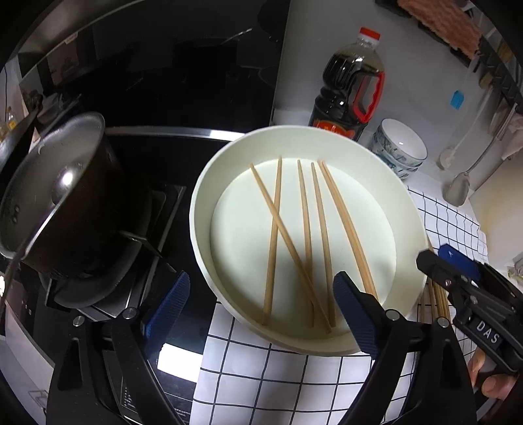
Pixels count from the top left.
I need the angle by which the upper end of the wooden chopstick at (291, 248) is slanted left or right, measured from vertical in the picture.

Left by 25 deg

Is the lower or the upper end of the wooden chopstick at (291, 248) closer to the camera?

Lower

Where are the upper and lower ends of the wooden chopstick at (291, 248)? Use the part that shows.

(250, 163) and (329, 333)

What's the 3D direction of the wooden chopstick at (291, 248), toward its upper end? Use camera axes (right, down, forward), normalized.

[-0.36, -0.82, 0.45]

